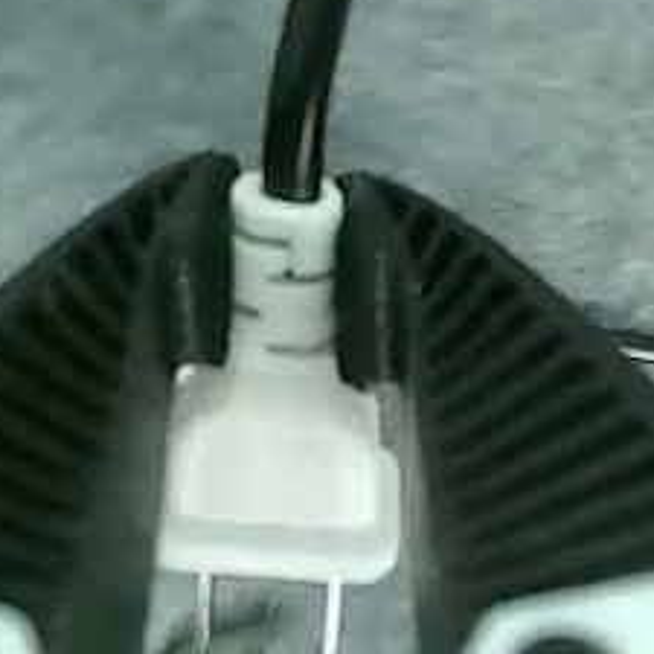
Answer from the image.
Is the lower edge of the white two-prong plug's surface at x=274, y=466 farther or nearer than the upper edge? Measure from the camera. farther
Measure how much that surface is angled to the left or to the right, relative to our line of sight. 3 degrees to the left
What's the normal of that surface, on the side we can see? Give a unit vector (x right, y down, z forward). (-0.01, 0.10, -0.99)
